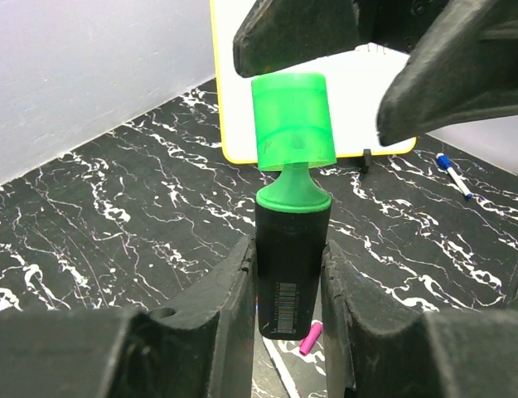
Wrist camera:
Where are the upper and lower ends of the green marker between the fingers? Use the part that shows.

x=297, y=72 and x=284, y=339

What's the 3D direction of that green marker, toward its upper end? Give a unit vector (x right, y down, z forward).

(0.01, -0.92, -0.40)

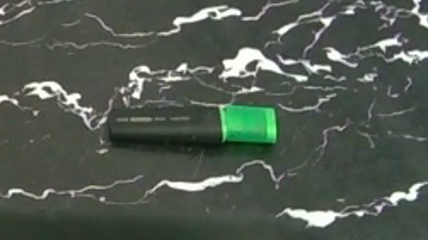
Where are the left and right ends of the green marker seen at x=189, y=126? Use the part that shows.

x=108, y=128 and x=276, y=123

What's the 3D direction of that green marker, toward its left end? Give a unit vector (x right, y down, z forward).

(-1.00, 0.06, 0.00)

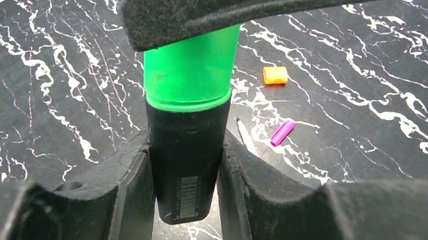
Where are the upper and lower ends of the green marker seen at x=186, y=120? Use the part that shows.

x=191, y=21 and x=180, y=224

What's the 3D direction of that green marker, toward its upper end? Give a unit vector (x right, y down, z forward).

(0.10, -0.76, -0.64)

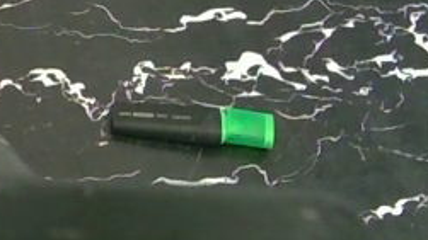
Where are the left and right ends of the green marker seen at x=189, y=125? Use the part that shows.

x=111, y=117 and x=273, y=132

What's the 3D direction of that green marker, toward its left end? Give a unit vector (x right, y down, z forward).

(-1.00, -0.06, 0.02)

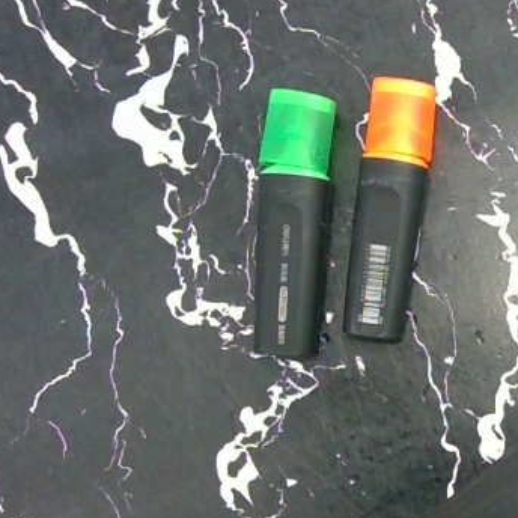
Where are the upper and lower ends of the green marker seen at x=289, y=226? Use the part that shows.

x=293, y=90 and x=287, y=355

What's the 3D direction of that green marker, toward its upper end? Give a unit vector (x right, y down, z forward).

(0.04, -1.00, 0.04)

